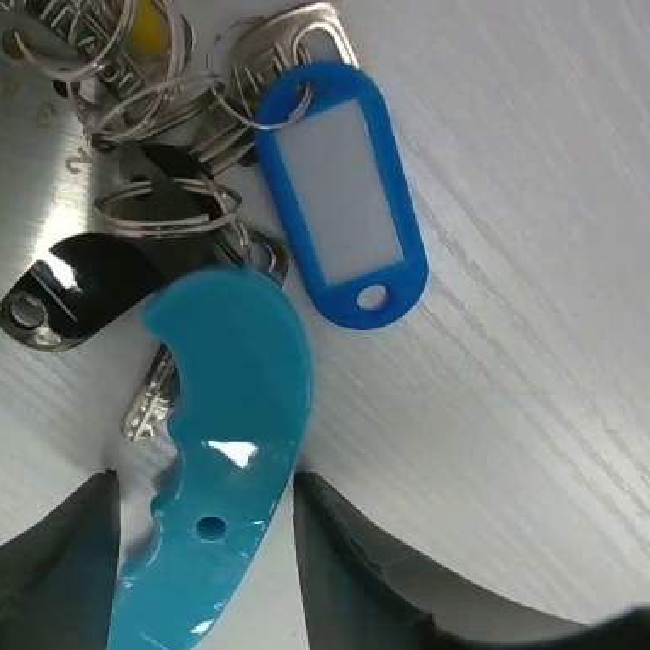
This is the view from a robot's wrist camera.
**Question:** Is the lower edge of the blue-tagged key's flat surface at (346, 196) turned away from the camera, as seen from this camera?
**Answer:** yes

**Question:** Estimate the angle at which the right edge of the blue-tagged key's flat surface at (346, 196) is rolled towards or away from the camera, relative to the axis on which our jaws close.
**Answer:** away by 1 degree

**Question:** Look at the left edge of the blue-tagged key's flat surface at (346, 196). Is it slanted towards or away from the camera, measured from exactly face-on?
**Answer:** towards

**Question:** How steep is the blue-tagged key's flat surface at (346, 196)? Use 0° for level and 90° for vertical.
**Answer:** 3 degrees

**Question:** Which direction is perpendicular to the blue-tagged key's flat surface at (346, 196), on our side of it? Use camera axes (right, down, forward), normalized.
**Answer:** [0.17, 0.37, -0.91]

